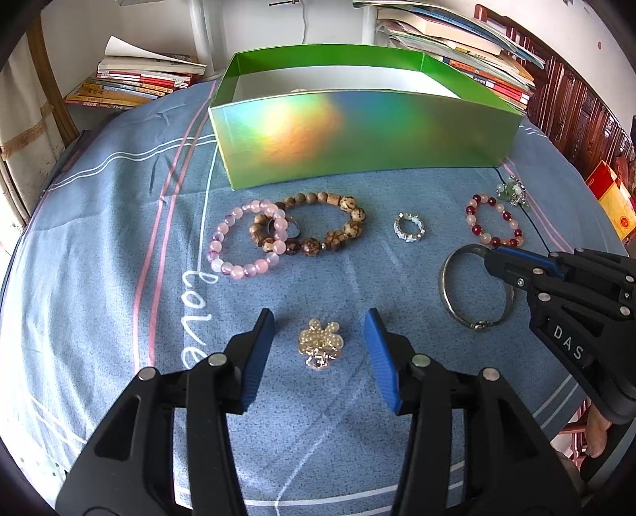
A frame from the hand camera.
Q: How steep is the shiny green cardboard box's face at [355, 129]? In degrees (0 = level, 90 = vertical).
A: 89 degrees
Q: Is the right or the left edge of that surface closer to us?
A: the left edge
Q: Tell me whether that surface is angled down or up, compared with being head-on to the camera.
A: down
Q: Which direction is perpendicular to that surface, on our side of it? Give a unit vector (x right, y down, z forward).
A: x=0.20, y=0.85, z=-0.48
